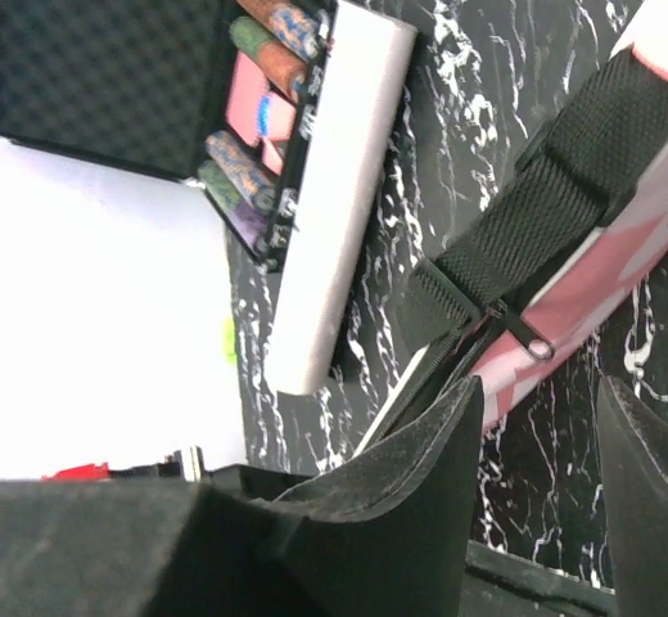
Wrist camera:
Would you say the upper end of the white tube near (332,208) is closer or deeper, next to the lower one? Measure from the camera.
Closer

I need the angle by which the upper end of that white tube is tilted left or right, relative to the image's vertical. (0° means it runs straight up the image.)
Right by 13 deg

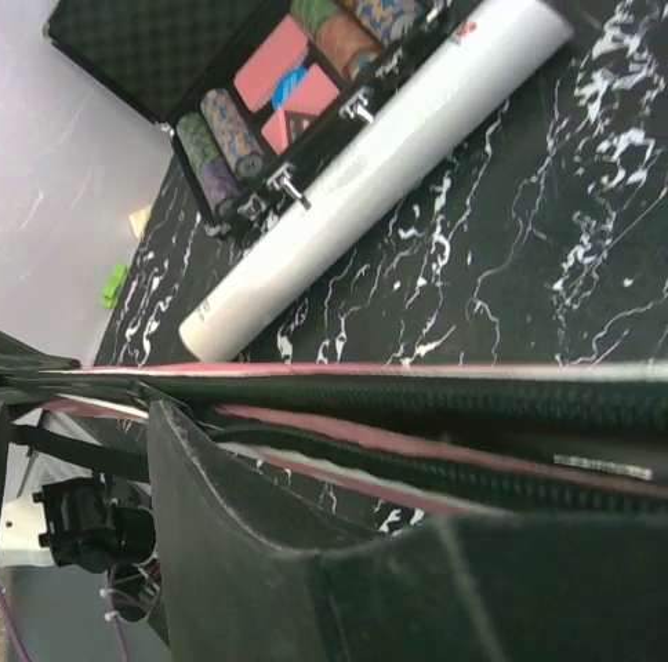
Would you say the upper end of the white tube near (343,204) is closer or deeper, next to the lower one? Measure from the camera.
Closer

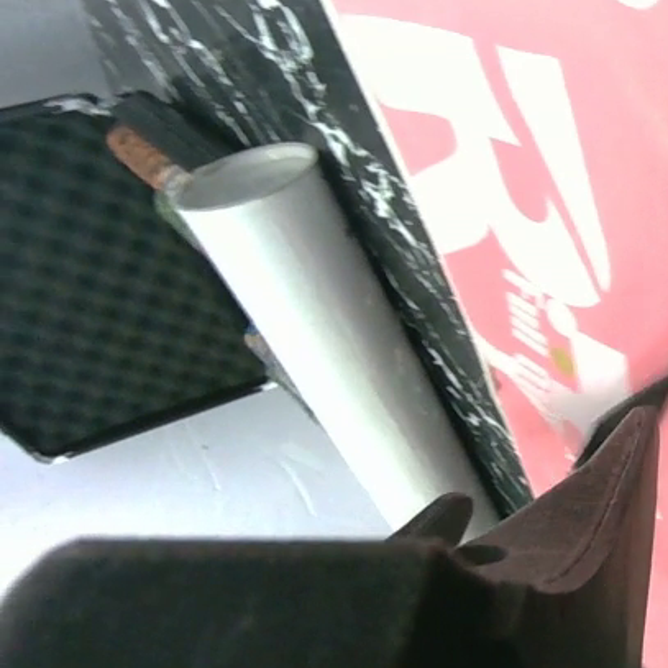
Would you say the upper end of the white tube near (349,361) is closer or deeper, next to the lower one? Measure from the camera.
Closer

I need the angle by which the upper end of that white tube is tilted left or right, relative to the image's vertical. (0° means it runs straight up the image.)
Left by 31 deg

